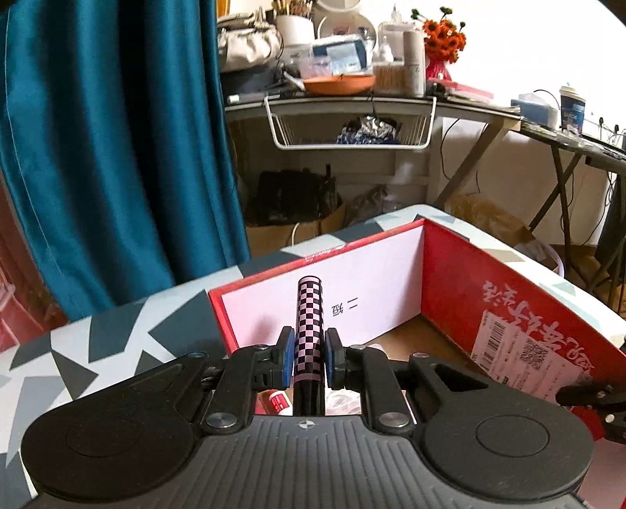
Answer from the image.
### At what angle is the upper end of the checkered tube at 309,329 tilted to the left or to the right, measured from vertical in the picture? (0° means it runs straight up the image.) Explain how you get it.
Ends: upper 310,276; lower 308,382
Result: To the right by 1 degree.

